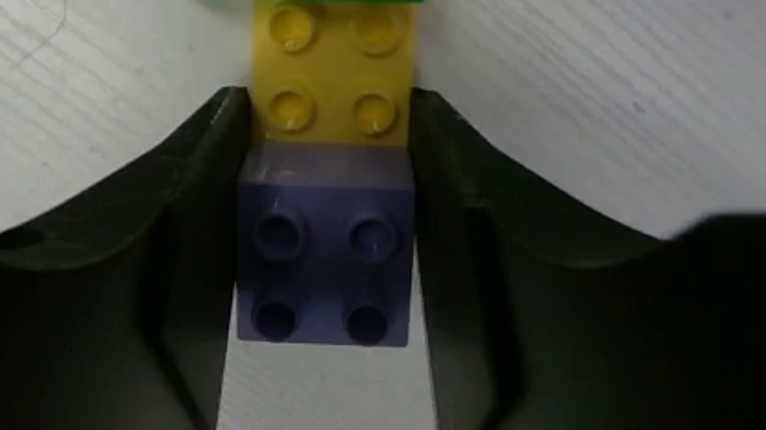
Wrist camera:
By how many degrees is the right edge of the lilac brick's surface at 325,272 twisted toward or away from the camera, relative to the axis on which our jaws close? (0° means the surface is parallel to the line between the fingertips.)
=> 1° away from the camera
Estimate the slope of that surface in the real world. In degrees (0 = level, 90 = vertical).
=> 4°
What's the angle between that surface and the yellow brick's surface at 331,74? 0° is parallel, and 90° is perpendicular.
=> 2°
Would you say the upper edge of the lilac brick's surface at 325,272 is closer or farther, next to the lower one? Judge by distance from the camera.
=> Closer
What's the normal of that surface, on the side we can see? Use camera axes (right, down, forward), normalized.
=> (0.07, 0.39, -0.92)
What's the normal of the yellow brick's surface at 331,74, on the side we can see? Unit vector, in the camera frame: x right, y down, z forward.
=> (0.04, 0.42, -0.91)
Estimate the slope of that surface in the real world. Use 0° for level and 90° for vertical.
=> 2°
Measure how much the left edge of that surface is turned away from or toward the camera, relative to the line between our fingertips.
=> 1° away from the camera
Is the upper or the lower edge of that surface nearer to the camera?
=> The upper edge
